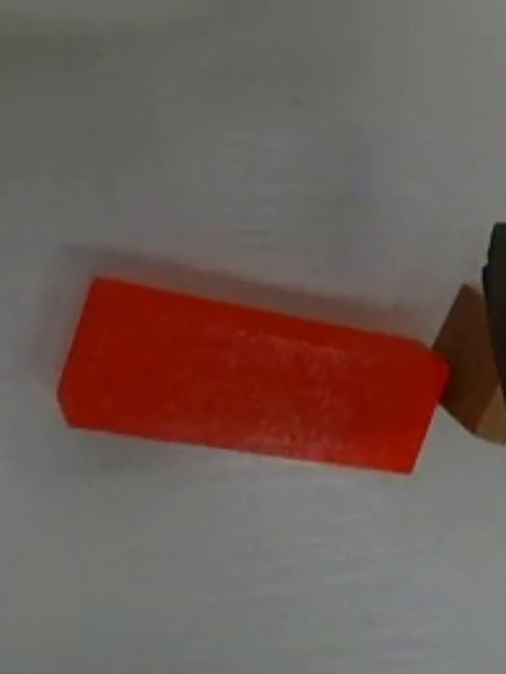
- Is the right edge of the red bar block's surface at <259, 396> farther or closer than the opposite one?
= Farther
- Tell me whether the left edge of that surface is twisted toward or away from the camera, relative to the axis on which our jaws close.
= Toward the camera
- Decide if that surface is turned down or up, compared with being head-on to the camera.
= Down
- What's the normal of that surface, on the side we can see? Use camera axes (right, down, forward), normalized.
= x=0.32, y=0.37, z=-0.87
